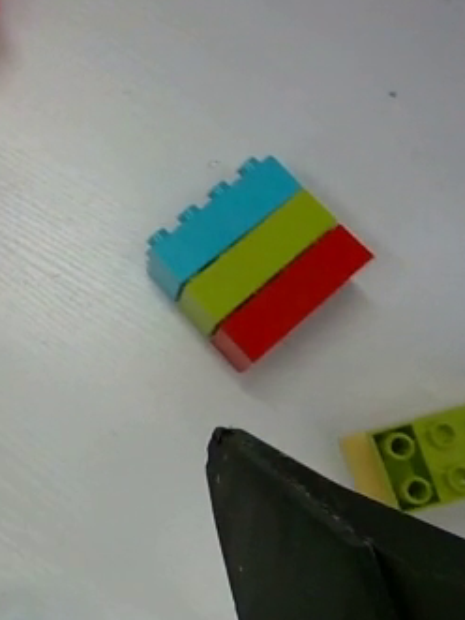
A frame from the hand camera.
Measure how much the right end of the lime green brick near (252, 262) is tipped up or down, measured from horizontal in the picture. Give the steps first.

Ends: right (322, 204); left (186, 316)
Result: up by 39°

